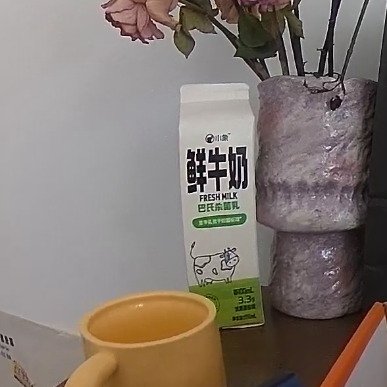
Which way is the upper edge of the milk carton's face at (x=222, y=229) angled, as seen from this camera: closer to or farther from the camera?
closer
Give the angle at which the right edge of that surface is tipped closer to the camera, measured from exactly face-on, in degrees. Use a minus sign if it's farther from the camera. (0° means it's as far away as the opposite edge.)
-5
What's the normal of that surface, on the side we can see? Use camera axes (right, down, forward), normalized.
[0.03, 0.10, -0.99]
